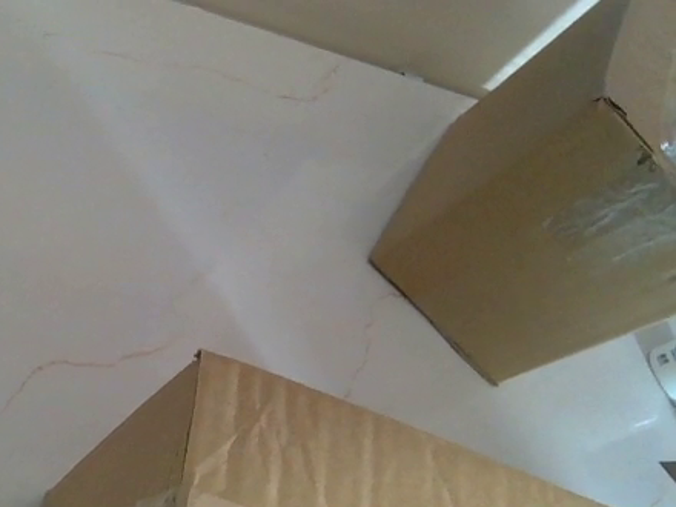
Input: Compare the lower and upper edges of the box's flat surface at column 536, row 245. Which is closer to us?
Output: The upper edge.
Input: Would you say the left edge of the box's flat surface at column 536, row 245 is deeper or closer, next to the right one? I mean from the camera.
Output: Deeper.
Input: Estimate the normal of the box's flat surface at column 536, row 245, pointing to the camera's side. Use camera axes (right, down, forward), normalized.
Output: (-0.38, 0.52, -0.77)
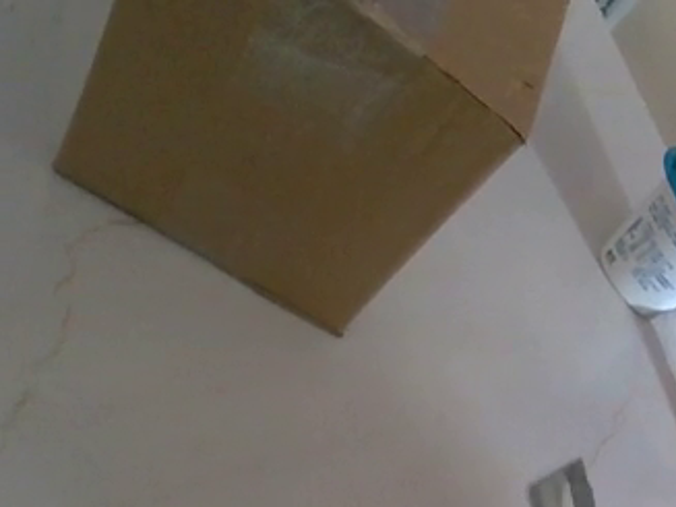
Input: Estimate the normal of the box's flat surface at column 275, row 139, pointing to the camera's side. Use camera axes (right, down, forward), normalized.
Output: (-0.33, 0.66, -0.67)
